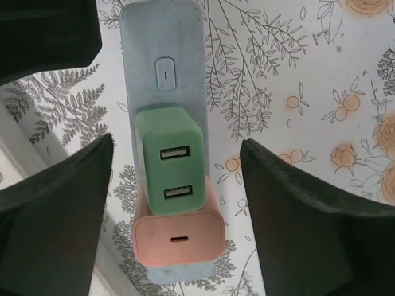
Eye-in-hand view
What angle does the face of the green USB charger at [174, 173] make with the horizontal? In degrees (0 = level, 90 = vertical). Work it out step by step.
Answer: Normal (right, down, forward): (0.19, 0.34, -0.92)
Up: (0.15, 0.36, -0.92)
Result: 3 degrees
